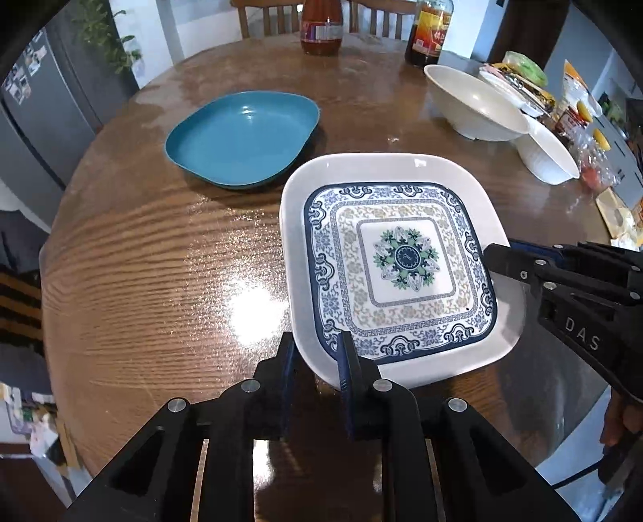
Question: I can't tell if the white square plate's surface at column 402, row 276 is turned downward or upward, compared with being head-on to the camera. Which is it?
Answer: up

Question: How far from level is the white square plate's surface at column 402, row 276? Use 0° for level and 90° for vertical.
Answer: 2°

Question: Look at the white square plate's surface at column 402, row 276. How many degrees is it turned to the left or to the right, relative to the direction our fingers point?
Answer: left by 1°

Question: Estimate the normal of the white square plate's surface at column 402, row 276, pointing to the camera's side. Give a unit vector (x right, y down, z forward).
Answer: x=0.01, y=-0.38, z=-0.92

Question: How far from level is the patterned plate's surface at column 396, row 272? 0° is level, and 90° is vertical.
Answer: 2°

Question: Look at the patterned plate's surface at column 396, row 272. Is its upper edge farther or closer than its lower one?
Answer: farther

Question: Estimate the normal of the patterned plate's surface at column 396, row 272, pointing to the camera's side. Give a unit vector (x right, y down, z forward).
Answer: x=0.01, y=-0.39, z=-0.92

